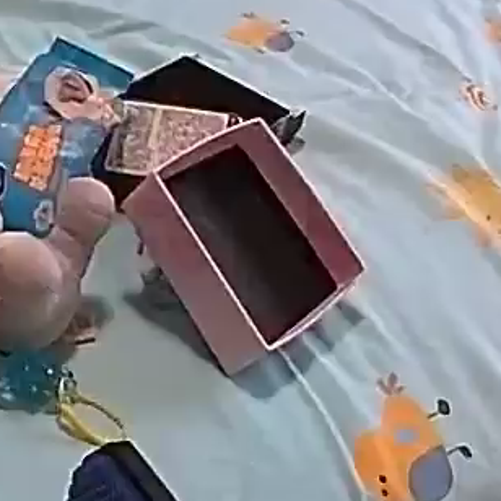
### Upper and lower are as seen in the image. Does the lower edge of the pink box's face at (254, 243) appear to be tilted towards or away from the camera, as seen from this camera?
Towards the camera.

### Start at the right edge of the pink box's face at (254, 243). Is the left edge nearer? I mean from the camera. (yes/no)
Yes.

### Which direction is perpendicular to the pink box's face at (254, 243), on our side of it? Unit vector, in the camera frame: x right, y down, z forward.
(0.56, -0.57, -0.60)

